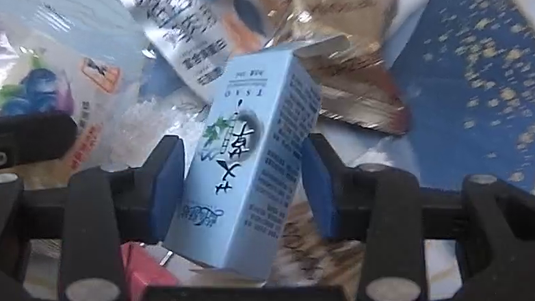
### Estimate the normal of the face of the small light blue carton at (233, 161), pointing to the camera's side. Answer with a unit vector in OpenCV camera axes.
x=-0.47, y=-0.38, z=-0.80

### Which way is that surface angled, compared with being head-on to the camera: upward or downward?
Upward

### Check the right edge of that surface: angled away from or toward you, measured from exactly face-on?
Toward me

